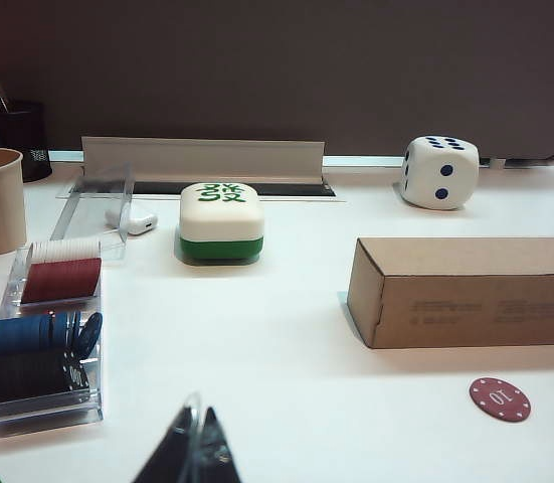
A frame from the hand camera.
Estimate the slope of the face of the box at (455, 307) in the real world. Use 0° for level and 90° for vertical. 88 deg.
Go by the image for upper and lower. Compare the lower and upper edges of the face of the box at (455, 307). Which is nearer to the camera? The upper edge.
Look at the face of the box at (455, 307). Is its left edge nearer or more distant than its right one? Nearer.
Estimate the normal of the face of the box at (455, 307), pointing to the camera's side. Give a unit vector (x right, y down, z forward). x=0.14, y=0.43, z=-0.89
